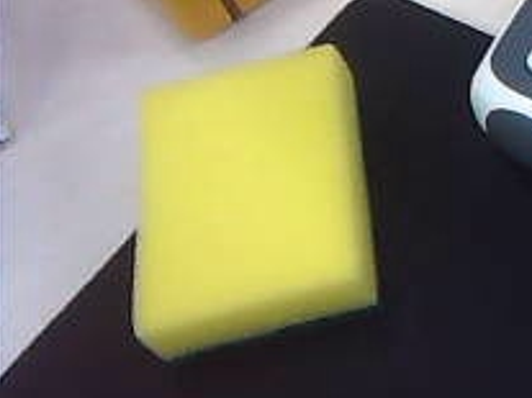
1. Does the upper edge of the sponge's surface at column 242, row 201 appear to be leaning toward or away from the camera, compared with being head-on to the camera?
away from the camera
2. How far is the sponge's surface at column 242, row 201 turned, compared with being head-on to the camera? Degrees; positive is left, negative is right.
22
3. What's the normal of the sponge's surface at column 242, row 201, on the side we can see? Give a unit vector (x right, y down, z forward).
(-0.31, -0.46, -0.83)
